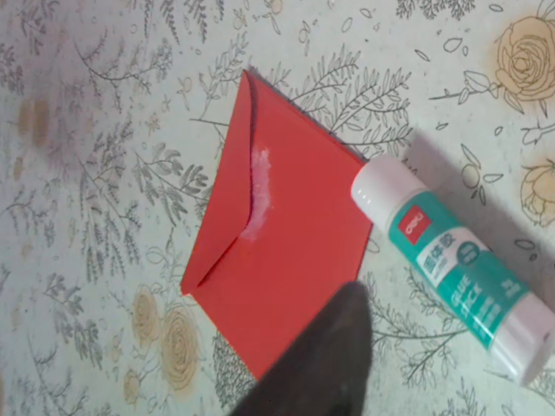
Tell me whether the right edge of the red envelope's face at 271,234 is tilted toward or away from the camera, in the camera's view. Toward
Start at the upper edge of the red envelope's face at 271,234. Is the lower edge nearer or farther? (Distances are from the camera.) Farther
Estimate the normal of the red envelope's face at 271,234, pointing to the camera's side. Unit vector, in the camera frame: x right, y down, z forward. (-0.82, 0.13, -0.55)
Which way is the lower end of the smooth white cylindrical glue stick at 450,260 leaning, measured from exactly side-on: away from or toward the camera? Toward
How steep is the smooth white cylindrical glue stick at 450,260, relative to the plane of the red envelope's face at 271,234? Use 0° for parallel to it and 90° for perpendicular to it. 4°
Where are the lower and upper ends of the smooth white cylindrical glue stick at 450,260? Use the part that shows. 546,360 and 361,168
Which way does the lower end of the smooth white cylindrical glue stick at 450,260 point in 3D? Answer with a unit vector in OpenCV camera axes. (0.46, 0.59, -0.66)
